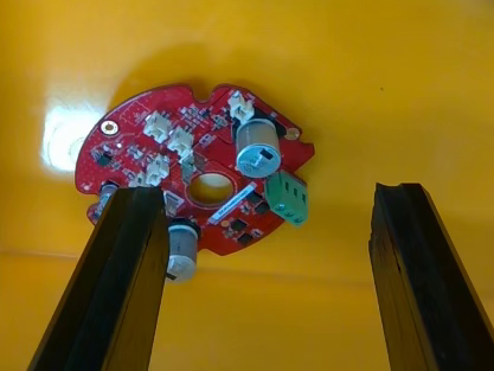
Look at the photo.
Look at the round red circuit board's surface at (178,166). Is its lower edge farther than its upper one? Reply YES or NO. YES
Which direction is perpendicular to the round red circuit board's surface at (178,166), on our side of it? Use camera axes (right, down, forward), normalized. [0.03, 0.72, -0.69]
